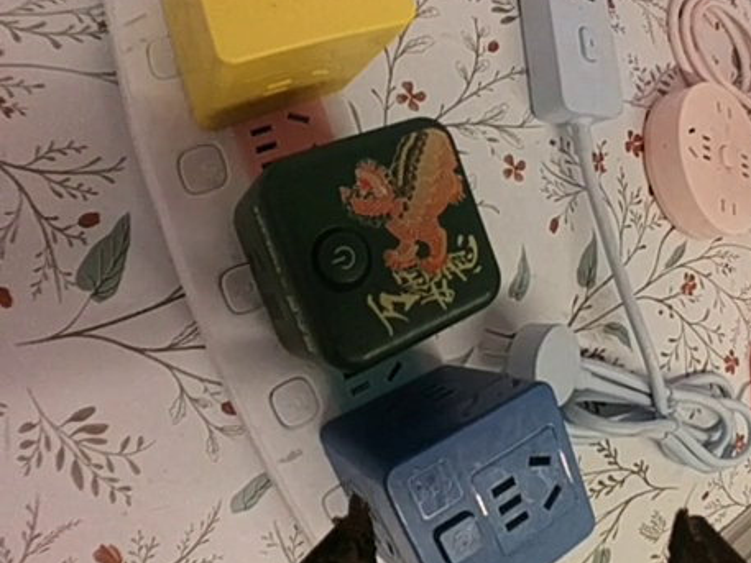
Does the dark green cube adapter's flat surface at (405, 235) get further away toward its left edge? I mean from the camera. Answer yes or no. No.
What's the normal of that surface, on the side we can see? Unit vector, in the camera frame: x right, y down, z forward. [0.34, -0.03, -0.94]
